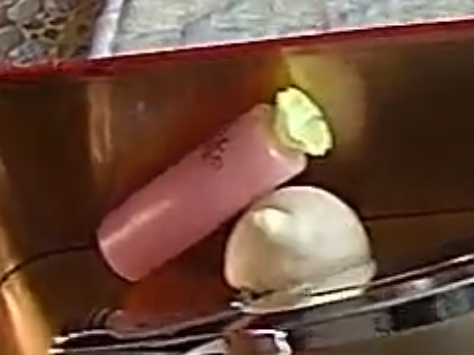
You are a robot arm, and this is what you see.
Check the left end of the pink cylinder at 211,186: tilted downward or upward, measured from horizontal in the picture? Down.
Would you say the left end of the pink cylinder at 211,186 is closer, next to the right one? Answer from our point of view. No.
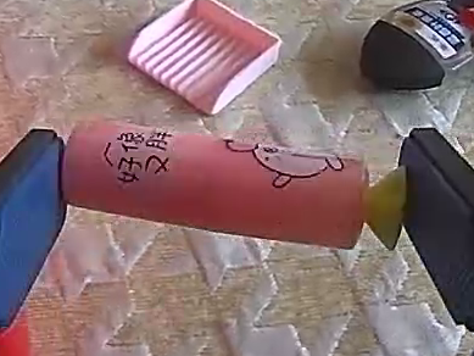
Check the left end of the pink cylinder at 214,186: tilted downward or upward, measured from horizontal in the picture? Up.
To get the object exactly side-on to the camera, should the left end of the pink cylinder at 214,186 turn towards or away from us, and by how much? Turn it 6 deg towards us.
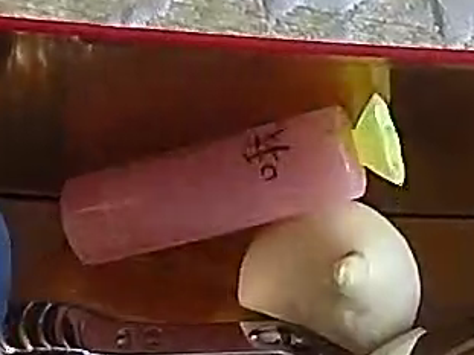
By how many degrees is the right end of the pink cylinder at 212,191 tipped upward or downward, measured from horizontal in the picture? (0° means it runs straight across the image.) 15 deg up.
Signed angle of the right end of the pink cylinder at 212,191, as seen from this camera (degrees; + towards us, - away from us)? 15
